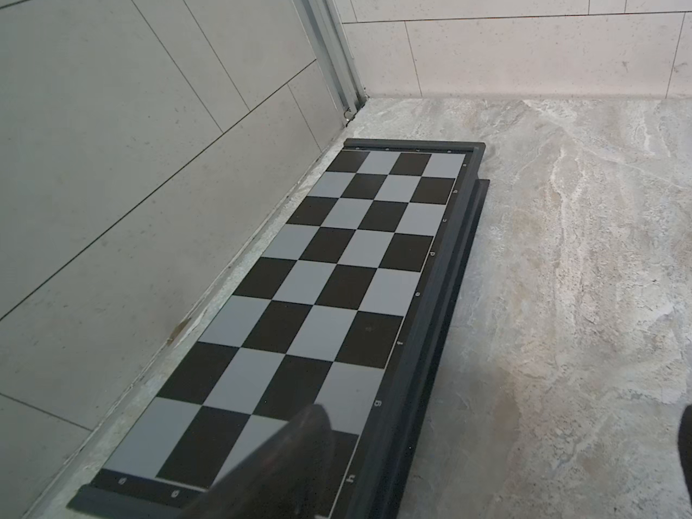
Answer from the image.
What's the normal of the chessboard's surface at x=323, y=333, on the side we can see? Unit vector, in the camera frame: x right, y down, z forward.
(-0.39, -0.60, -0.70)
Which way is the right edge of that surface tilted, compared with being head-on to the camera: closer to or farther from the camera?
Closer
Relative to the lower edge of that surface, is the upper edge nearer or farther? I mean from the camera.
Farther
